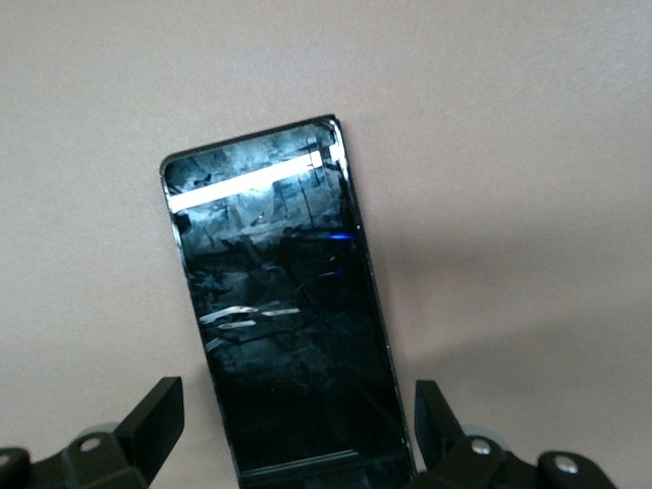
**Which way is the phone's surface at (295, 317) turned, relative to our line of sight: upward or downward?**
down

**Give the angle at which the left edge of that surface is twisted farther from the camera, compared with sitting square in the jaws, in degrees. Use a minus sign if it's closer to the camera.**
2

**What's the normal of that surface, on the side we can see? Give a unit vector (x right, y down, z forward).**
(-0.03, 0.09, -1.00)

